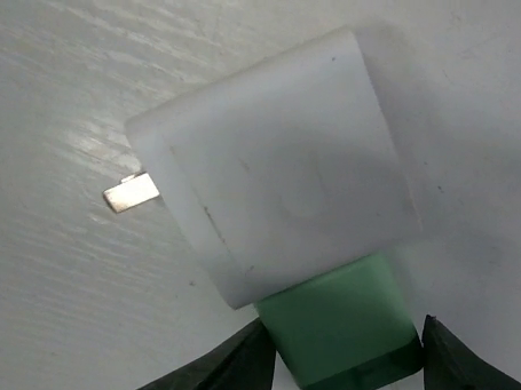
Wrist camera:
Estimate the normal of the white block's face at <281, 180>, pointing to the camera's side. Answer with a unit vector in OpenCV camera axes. (-0.05, 0.28, -0.96)
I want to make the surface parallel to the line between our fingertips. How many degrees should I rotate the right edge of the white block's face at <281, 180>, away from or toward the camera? turn it 10° toward the camera
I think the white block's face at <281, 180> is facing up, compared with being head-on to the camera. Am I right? no
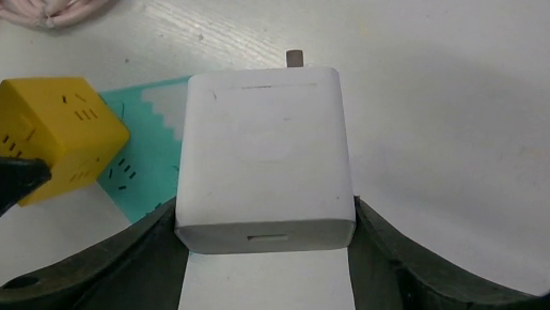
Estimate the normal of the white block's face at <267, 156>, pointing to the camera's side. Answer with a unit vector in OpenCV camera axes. (-0.07, -0.41, -0.91)
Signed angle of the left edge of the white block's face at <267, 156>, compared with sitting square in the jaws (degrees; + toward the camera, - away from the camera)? -3
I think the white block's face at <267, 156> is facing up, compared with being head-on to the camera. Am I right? yes
